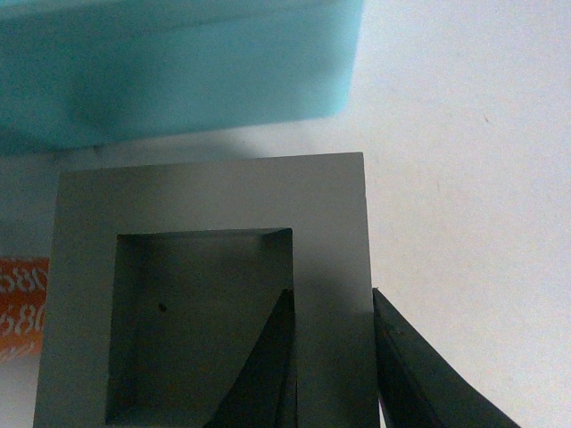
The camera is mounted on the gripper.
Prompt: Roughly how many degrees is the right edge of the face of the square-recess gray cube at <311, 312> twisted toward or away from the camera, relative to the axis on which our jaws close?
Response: 8 degrees toward

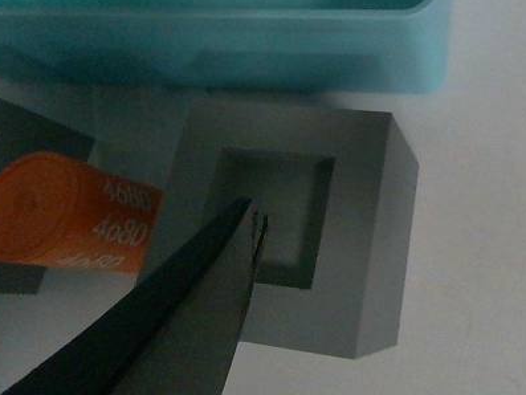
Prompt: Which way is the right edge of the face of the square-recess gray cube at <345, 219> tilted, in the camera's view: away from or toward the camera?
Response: toward

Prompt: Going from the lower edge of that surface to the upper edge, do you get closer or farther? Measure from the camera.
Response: farther

